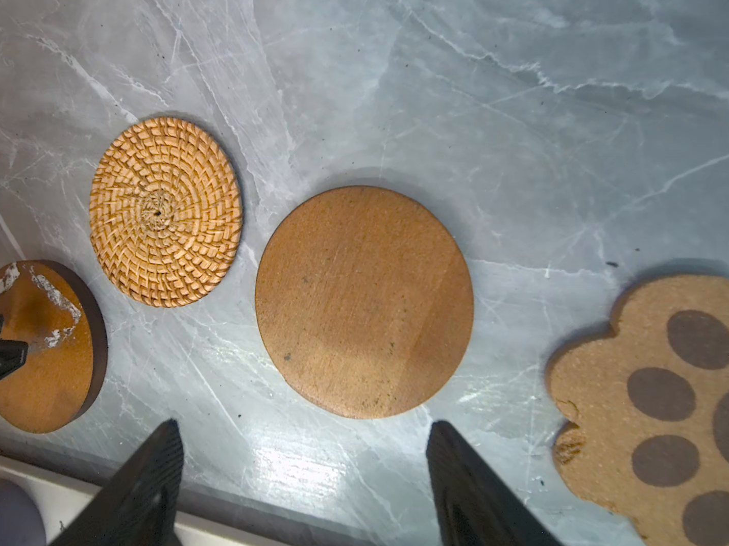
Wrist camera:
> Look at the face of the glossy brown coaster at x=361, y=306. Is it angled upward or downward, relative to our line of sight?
Down.
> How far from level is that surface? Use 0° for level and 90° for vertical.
1°.
